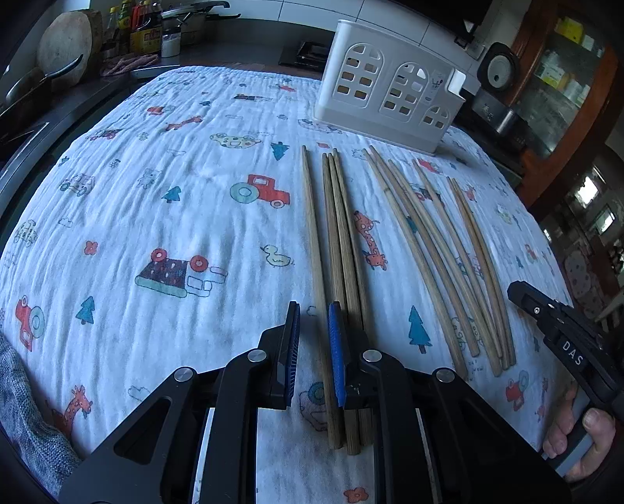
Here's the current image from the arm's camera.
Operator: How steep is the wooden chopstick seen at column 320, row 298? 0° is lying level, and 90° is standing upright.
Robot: 2°.
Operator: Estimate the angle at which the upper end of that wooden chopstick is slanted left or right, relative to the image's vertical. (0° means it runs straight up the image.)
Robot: Left by 6°.
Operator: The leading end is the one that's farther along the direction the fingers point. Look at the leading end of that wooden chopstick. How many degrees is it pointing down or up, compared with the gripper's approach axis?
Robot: Up by 41°.
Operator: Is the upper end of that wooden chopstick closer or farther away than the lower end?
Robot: Farther away.
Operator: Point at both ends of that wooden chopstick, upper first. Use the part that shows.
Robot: column 304, row 146 and column 335, row 449
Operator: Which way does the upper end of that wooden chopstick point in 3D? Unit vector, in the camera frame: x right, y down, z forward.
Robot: x=-0.08, y=-0.84, z=0.54
